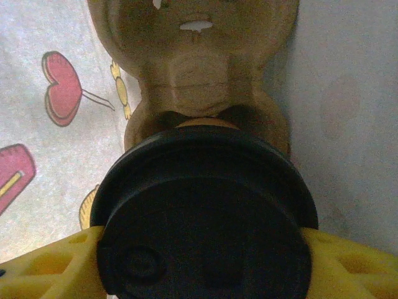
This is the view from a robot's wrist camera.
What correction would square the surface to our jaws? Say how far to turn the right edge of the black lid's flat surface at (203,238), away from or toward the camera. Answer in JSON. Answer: {"turn": "away", "degrees": 1}
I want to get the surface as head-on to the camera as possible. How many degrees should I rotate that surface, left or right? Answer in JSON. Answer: {"turn": "right", "degrees": 1}
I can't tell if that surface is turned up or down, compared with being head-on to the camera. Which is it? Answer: down
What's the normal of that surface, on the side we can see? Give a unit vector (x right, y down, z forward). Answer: (-0.04, 0.31, -0.95)
